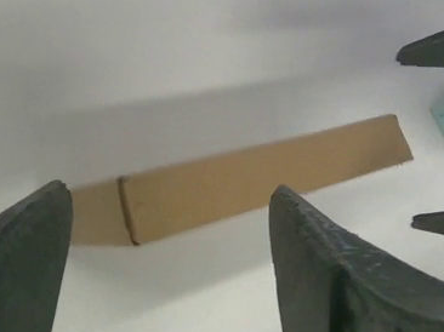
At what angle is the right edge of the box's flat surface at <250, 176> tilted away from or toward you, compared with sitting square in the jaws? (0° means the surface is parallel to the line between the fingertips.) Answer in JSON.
{"direction": "away", "degrees": 29}

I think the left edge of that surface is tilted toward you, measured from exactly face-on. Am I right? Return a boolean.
true

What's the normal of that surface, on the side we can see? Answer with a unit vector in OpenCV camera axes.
[0.54, -0.18, -0.83]

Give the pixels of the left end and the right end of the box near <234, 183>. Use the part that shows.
<70, 232> and <403, 131>

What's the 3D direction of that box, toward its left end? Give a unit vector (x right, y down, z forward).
[-0.80, 0.22, -0.55]

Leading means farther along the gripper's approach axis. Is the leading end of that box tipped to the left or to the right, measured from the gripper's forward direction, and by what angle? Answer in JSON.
{"direction": "right", "degrees": 60}

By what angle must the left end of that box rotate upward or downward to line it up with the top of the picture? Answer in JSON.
{"turn": "up", "degrees": 17}

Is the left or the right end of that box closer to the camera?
the left end

